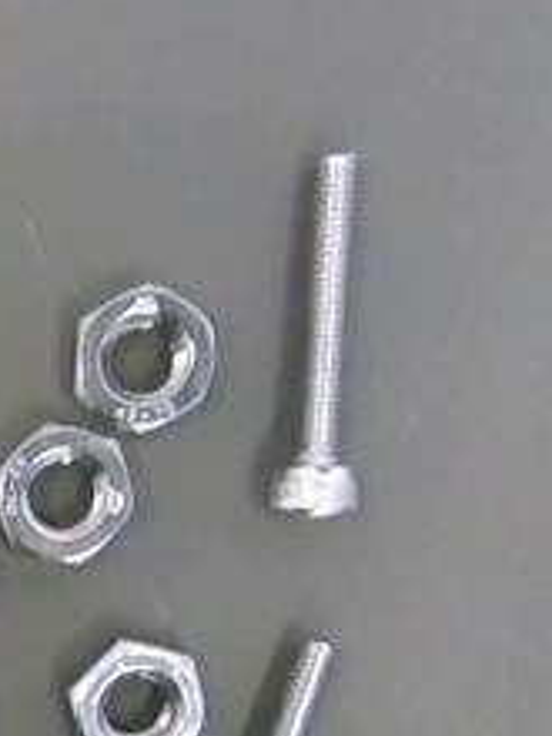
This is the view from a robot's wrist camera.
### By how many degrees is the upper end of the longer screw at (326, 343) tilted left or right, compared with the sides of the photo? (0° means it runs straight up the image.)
4° right

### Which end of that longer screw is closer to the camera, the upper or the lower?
lower

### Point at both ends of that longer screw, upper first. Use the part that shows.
(338, 157) and (314, 516)

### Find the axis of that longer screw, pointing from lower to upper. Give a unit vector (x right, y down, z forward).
(0.01, -0.99, 0.14)

